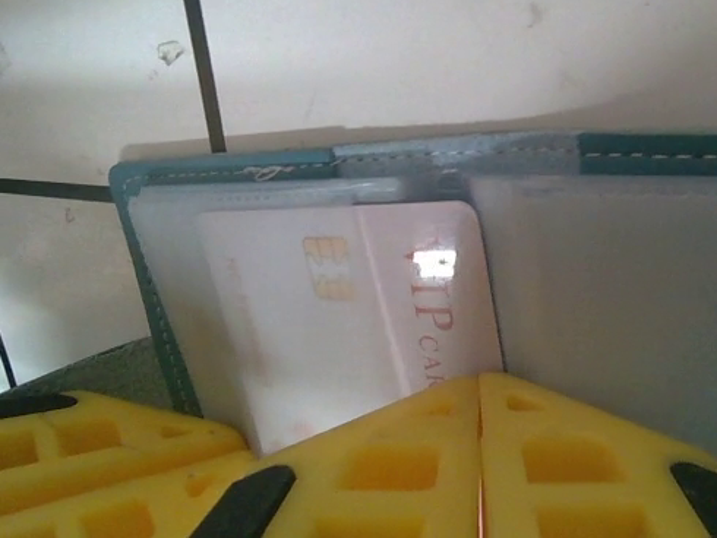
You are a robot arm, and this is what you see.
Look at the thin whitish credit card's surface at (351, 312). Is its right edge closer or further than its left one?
Closer.
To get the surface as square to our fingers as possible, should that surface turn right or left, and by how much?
Turn it right by 22°.
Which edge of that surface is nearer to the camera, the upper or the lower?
The upper edge.
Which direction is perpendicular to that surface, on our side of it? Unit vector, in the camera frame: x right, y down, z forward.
x=-0.53, y=0.40, z=-0.75
